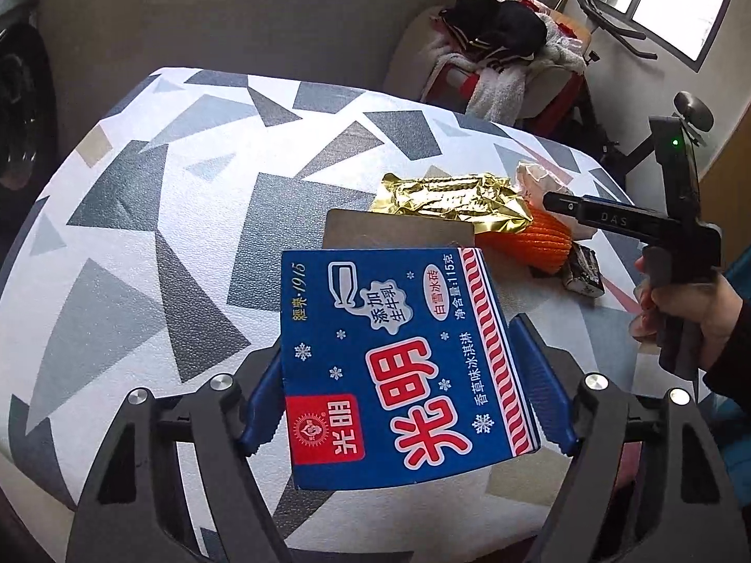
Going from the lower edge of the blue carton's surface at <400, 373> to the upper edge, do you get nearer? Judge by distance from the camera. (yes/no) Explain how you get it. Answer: Normal (right, down, forward): (0.08, -0.45, -0.89)
Result: no
